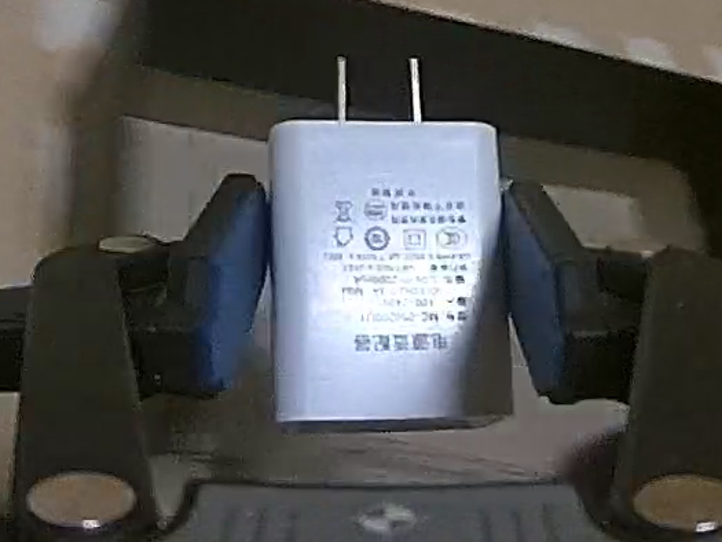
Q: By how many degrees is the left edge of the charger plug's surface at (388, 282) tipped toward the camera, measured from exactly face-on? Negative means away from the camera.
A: 4
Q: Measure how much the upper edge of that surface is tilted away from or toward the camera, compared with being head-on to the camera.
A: away by 6 deg
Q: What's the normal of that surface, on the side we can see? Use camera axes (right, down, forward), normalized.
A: [0.05, -0.11, -0.99]
